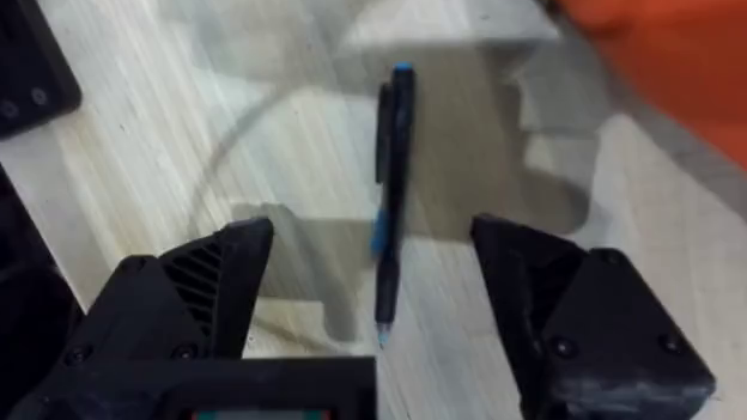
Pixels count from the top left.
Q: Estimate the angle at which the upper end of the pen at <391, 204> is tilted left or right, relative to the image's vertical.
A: 3° right
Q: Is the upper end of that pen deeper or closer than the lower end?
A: Closer
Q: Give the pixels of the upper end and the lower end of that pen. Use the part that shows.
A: <399, 63> and <382, 346>
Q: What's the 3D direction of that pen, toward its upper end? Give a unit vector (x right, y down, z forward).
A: [0.05, -0.95, -0.32]
